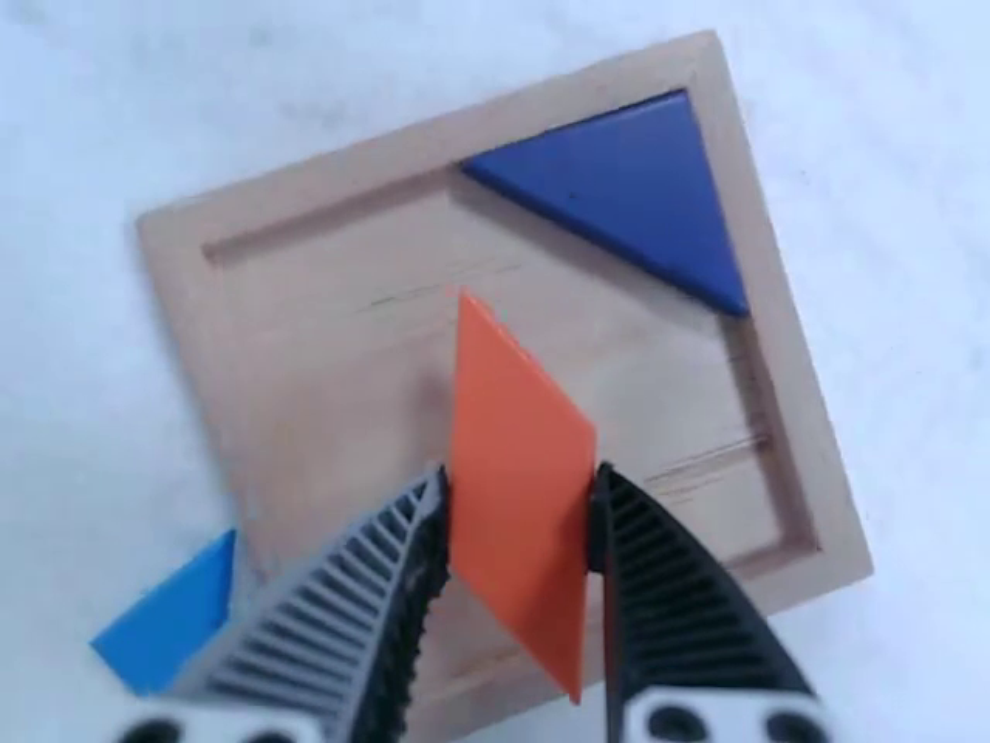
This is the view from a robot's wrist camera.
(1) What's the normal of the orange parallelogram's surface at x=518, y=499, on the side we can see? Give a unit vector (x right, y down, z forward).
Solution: (-0.07, 0.10, -0.99)
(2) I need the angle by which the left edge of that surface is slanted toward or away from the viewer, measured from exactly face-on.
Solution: Away by 2°.
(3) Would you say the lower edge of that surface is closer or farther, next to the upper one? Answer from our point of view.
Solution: Farther.
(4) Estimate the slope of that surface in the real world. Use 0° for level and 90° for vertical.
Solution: 9°.
